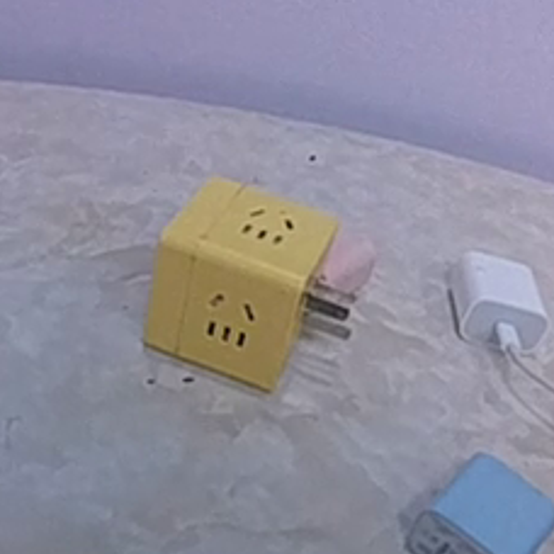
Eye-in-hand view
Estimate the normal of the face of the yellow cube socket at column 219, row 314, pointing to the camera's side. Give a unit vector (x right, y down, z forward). (-0.29, 0.49, -0.82)
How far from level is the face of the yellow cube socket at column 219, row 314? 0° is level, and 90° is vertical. 89°.
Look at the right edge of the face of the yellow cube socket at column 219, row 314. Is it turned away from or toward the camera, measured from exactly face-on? Toward the camera.
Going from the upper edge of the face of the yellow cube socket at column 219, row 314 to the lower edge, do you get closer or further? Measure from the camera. Further.
